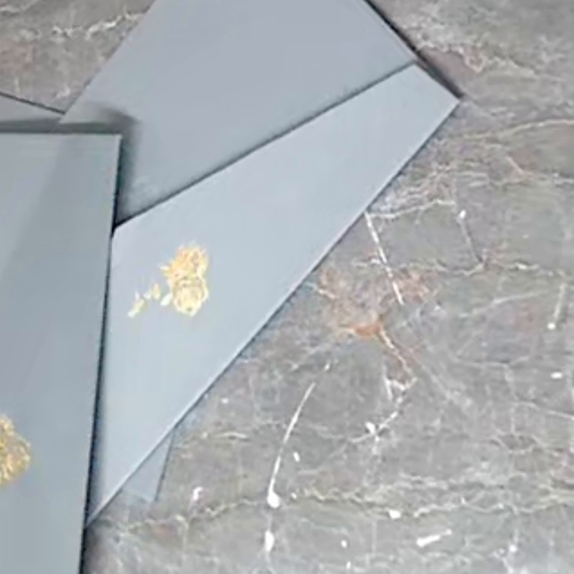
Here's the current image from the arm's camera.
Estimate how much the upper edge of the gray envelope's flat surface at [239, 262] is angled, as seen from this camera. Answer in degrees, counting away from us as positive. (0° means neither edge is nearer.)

3

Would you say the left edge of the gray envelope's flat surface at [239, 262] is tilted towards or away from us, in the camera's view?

away

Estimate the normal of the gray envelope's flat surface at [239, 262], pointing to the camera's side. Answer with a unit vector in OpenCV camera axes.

x=-0.42, y=-0.03, z=-0.91

